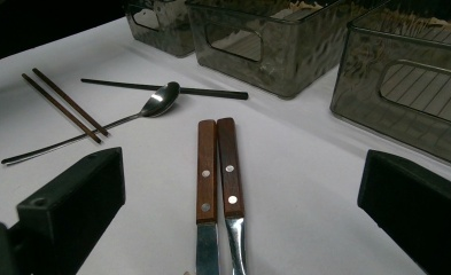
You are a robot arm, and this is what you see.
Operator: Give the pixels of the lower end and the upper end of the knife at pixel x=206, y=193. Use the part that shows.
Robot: x=205, y=274 and x=207, y=120
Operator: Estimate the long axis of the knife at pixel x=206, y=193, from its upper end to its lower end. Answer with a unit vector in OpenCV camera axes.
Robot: [0.04, 0.73, -0.68]
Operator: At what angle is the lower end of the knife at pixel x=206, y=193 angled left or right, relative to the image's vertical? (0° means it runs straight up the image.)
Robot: 1° left
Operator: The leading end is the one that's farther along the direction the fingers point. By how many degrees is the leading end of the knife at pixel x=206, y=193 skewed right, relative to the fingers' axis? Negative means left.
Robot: -1
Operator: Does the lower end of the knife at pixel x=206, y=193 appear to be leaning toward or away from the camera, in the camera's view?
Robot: Toward the camera
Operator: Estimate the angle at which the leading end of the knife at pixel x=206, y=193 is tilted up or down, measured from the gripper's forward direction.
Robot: 29° up
